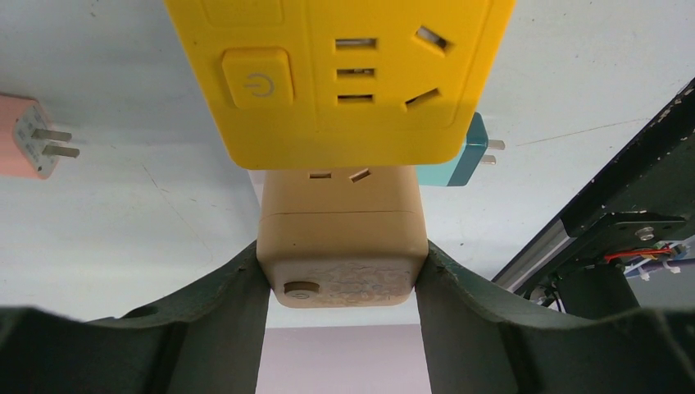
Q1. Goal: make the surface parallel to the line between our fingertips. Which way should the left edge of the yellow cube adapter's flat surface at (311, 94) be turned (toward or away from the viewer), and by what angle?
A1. turn it away from the viewer by 3 degrees

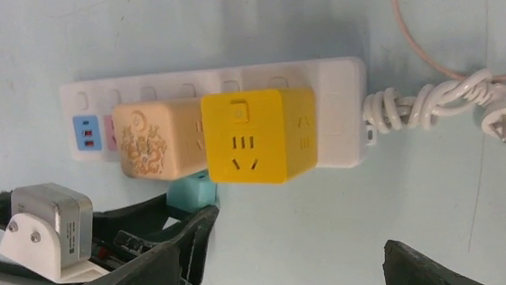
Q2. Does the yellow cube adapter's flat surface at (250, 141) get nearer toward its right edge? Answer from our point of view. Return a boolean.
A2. true

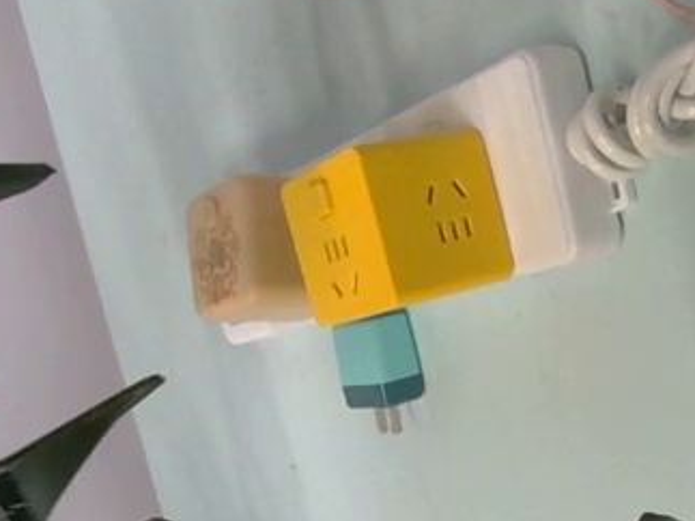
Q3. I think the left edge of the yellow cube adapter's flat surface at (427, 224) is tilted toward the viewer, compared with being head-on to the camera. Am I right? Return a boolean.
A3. true

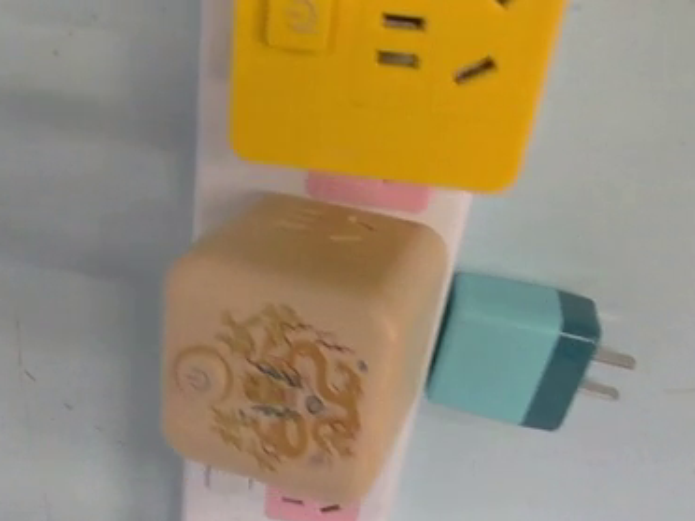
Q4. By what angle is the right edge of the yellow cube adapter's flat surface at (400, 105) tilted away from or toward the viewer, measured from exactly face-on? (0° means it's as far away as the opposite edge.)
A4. toward the viewer by 2 degrees

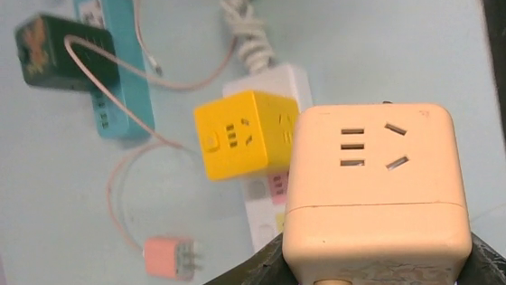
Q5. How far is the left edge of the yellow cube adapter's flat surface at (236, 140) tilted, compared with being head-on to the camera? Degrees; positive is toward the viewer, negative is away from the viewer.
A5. -40

